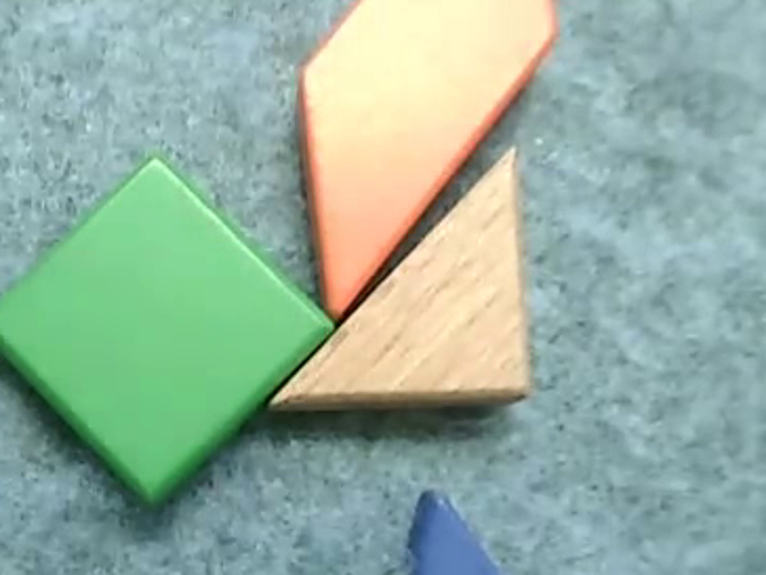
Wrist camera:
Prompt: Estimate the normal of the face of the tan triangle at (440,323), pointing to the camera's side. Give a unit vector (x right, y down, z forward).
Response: [0.18, -0.29, -0.94]

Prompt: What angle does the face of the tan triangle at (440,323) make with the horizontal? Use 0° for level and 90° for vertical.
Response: 1 degree

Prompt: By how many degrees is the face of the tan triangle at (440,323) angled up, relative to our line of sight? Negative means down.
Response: 15

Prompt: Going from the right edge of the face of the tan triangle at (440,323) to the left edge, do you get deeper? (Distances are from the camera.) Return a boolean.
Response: False

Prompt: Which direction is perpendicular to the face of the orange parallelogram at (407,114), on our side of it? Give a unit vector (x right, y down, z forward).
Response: [0.15, -0.25, -0.96]

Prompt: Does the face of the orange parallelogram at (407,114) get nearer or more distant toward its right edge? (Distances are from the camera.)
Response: More distant

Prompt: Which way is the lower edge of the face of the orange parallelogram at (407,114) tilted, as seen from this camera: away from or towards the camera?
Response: Towards the camera

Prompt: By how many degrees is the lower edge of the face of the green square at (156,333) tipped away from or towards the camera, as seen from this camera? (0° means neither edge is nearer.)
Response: 14 degrees towards the camera

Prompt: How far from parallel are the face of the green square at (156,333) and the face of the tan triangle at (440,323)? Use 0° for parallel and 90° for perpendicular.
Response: 1 degree

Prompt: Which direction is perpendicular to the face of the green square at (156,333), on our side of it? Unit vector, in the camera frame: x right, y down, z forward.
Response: [0.17, -0.29, -0.94]

